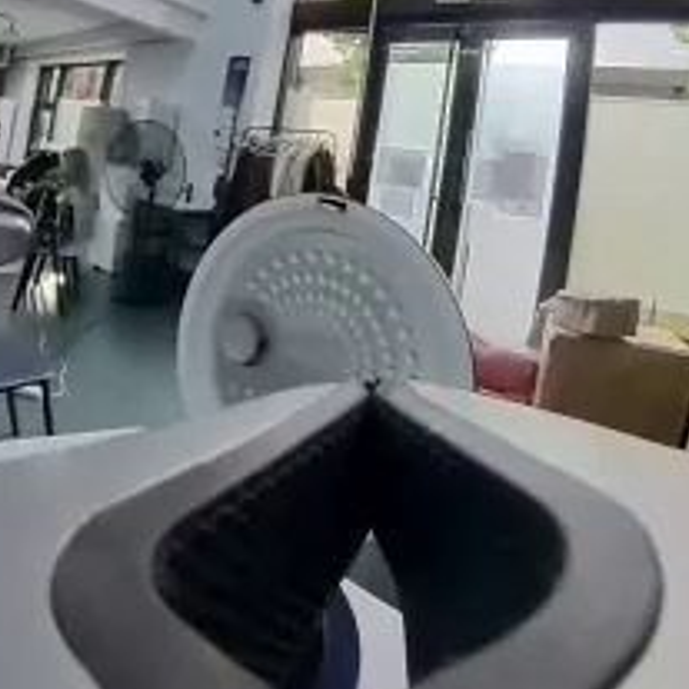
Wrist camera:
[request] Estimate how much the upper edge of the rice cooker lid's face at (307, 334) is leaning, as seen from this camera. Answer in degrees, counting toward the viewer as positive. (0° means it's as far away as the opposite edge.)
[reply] 9
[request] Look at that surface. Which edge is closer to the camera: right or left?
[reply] the right edge
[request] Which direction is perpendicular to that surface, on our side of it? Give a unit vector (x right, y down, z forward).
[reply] x=-0.49, y=0.15, z=-0.86
